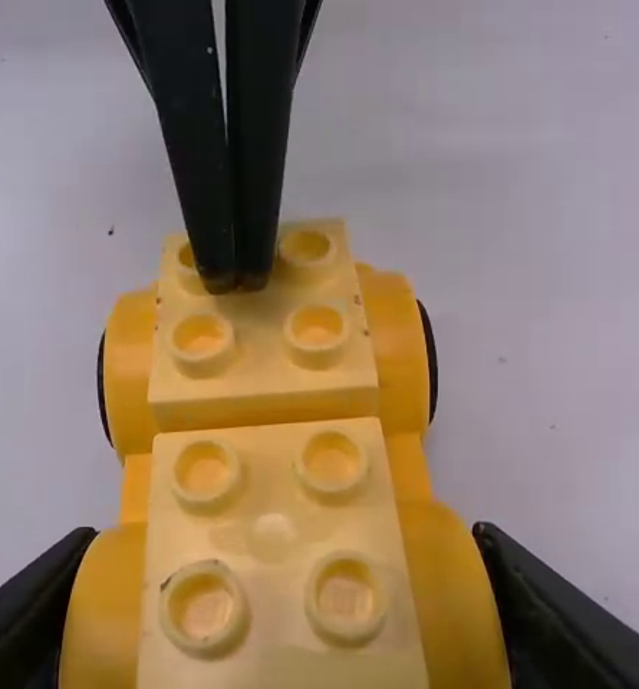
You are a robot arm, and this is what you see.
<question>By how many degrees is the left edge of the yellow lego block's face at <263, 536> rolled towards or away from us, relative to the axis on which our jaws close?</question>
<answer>2 deg away from us</answer>
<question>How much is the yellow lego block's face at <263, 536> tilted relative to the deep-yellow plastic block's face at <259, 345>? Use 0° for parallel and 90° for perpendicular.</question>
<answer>5 deg</answer>
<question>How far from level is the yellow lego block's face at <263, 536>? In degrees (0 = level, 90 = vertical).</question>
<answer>1 deg</answer>
